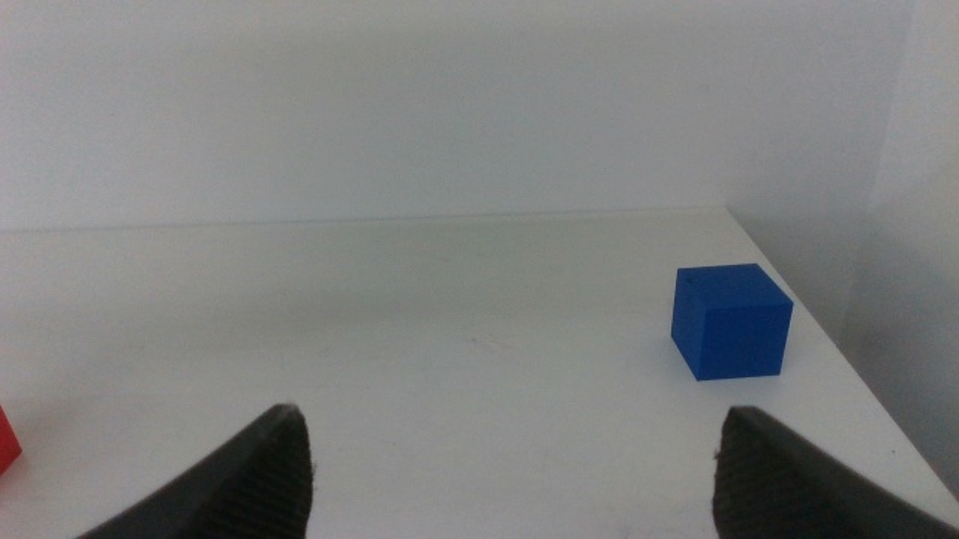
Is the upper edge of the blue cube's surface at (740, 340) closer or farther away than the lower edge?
closer

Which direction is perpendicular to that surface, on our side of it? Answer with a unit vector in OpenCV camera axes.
(0.06, 0.47, -0.88)

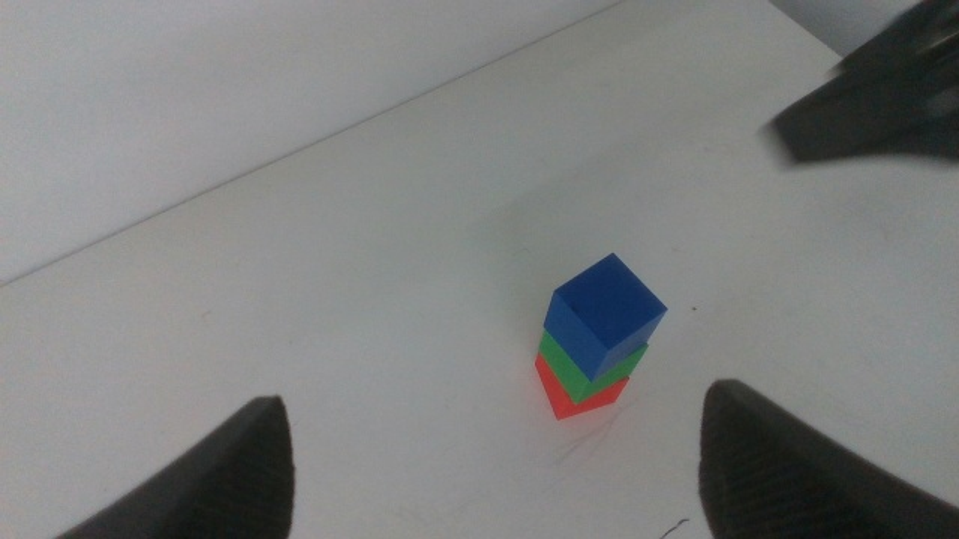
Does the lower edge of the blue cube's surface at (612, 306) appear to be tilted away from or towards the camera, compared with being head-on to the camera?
towards the camera

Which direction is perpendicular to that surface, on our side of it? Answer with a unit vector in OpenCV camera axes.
(-0.09, -0.42, -0.90)

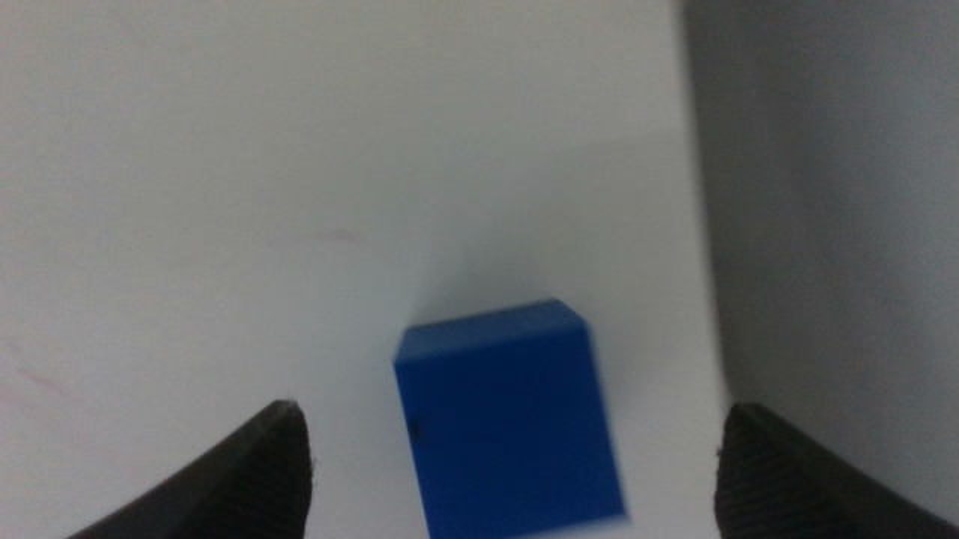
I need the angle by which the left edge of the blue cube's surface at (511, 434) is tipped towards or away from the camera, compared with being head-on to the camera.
towards the camera by 5°

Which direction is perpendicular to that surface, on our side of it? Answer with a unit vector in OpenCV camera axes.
(0.04, 0.00, -1.00)

